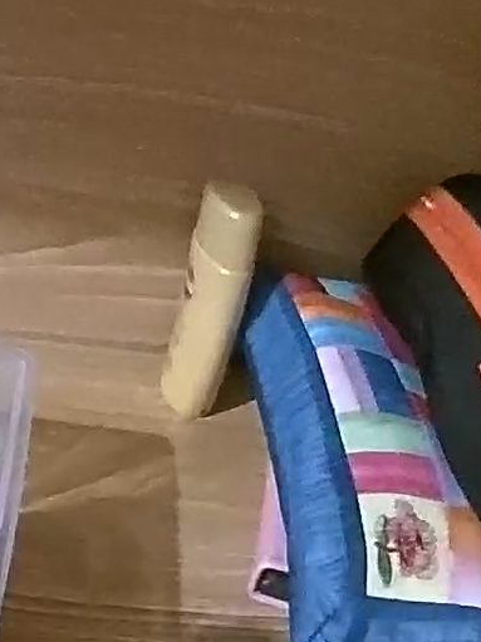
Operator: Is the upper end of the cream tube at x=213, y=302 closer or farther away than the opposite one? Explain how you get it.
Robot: Ends: upper x=235, y=184; lower x=183, y=418
Axis, lower to upper (right, down, forward): x=0.23, y=-0.83, z=-0.50
Result: closer
